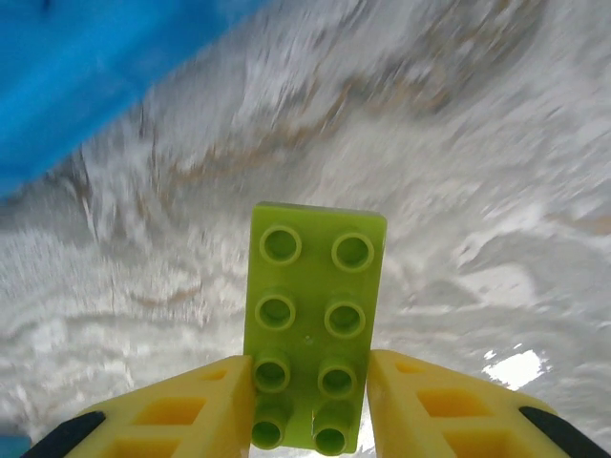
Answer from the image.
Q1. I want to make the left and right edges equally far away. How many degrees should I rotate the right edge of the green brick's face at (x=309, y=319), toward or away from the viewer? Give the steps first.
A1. Normal (right, down, forward): x=-0.10, y=0.13, z=-0.99
Result: turn it 5 degrees away from the viewer

